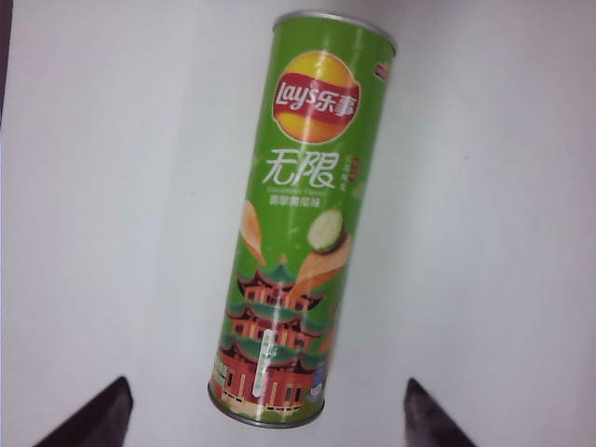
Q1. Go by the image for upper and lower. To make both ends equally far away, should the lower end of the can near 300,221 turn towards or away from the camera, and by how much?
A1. Turn it 5° towards the camera

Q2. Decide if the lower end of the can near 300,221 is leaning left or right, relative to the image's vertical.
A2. Left

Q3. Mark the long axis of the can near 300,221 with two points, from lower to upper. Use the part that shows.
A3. 261,426 and 339,14

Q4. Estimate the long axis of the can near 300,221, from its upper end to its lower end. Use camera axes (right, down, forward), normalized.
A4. (-0.19, 0.98, 0.08)

